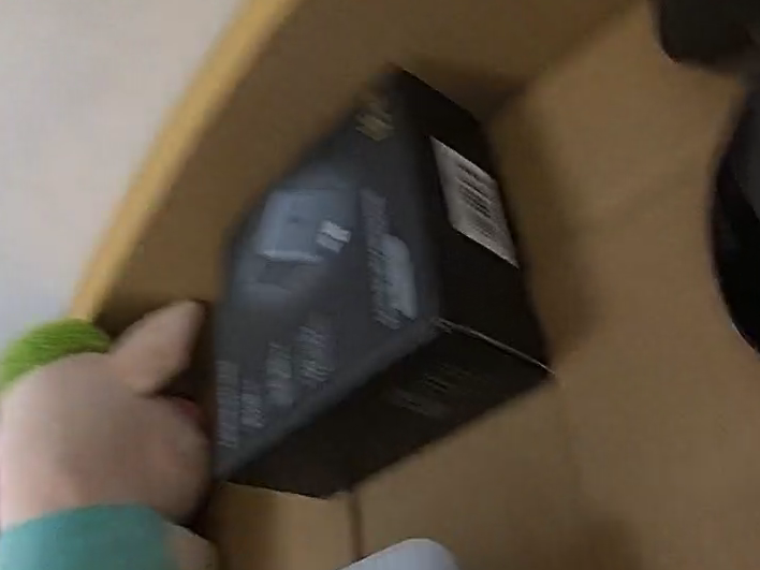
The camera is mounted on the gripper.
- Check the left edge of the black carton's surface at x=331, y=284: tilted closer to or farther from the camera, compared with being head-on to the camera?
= farther
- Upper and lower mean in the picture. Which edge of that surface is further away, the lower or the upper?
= upper
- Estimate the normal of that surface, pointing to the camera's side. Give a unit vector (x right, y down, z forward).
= x=-0.74, y=-0.34, z=-0.58
